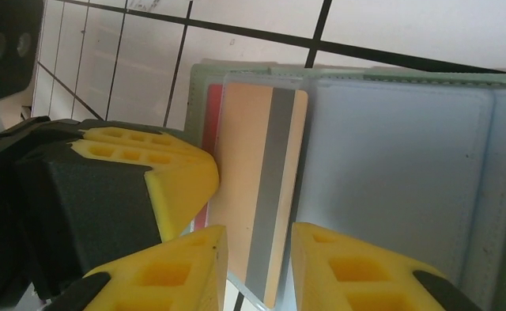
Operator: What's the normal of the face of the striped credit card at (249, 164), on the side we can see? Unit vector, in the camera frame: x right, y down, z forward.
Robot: [-0.73, 0.00, -0.68]
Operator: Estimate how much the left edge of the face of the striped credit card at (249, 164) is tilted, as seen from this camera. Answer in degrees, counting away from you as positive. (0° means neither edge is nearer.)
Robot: 48
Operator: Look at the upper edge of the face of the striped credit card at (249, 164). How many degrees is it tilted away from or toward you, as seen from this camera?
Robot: toward by 2 degrees
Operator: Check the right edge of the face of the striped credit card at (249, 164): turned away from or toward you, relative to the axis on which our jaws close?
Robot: toward
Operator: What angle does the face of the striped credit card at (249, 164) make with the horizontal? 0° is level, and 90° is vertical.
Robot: 3 degrees
